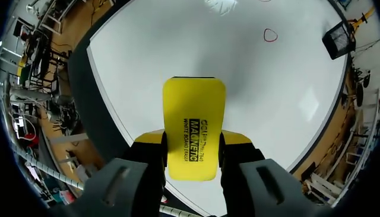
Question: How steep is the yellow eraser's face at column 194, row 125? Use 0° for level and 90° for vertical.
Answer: 12°

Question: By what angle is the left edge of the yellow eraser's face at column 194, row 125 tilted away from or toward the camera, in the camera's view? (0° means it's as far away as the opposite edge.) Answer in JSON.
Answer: {"direction": "none", "degrees": 0}

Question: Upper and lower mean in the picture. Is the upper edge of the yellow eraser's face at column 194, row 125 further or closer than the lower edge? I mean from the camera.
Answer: closer

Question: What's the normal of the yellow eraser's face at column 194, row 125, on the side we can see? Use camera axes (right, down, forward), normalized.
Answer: (-0.03, 0.25, -0.97)

